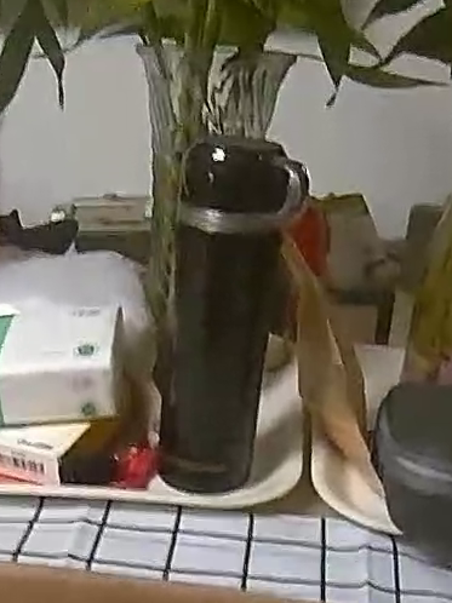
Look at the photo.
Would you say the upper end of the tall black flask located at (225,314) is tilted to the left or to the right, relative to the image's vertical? To the right.
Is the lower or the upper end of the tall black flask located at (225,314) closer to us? The upper end.
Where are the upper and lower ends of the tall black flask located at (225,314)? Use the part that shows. (252,139) and (200,493)
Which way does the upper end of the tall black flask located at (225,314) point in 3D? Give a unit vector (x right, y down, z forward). [0.12, -0.93, -0.35]
